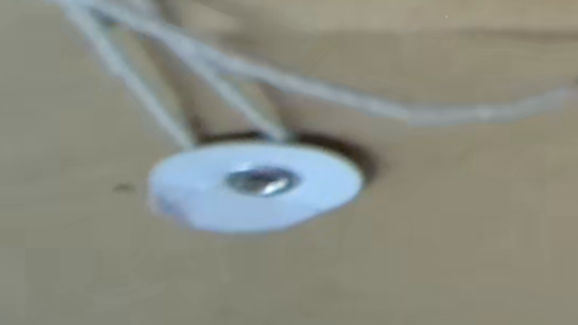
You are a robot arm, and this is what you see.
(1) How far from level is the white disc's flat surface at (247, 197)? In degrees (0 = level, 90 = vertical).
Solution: 74°
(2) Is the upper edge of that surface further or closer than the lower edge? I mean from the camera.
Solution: Closer
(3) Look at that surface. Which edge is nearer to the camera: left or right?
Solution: The right edge
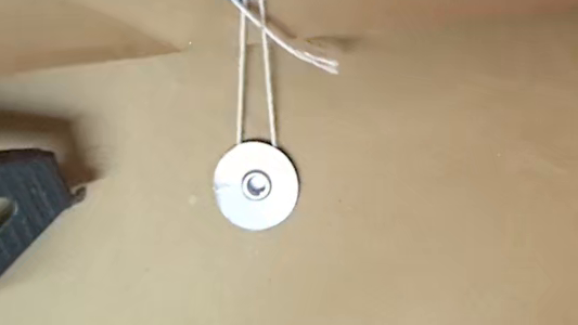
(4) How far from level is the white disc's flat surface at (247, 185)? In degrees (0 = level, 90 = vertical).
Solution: 28°
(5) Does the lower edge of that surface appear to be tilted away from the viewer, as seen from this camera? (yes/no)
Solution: Yes
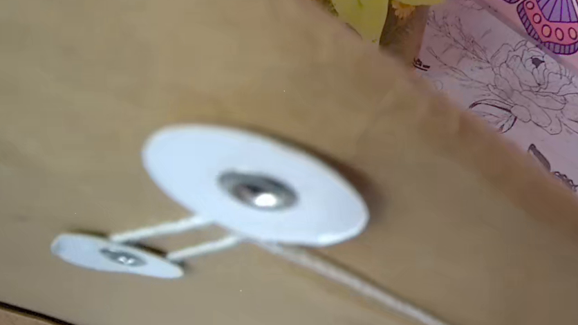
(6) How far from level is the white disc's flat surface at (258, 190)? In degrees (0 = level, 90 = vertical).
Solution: 86°
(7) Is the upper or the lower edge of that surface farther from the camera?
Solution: The lower edge
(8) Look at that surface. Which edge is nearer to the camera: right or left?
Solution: The right edge
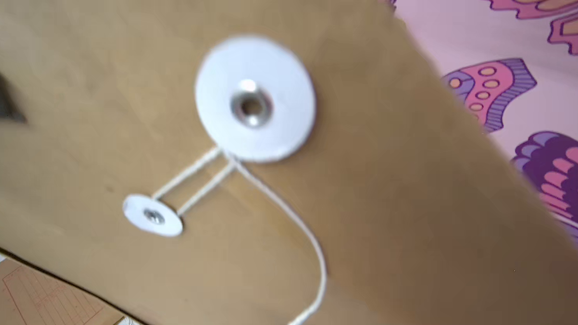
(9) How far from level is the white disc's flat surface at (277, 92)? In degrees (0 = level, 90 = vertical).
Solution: 80°
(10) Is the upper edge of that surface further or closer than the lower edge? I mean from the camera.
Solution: Closer
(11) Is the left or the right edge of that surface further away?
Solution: The left edge
